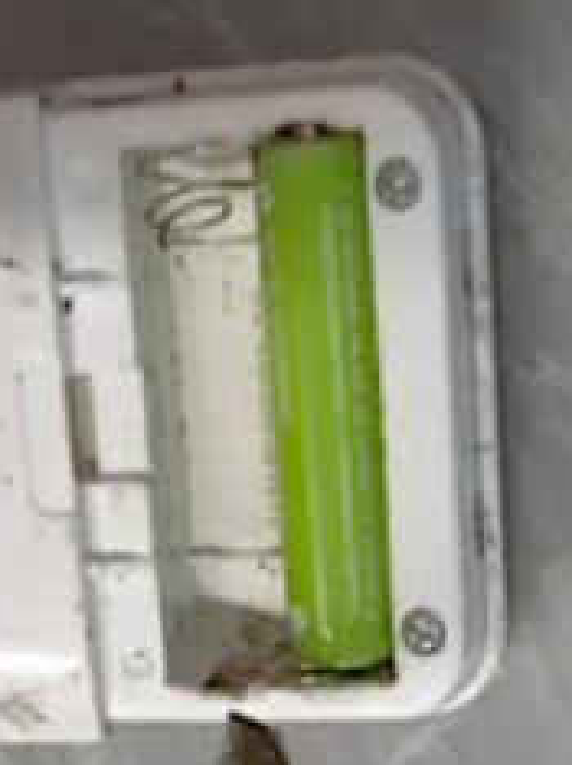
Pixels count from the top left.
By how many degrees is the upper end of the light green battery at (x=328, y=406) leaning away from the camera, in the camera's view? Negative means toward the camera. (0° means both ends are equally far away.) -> -8
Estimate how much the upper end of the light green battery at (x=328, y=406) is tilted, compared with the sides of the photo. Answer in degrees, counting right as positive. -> -4
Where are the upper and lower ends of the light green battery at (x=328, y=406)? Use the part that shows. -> (x=310, y=124) and (x=345, y=679)
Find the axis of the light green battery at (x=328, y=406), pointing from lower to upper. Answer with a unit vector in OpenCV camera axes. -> [-0.07, -0.99, -0.13]
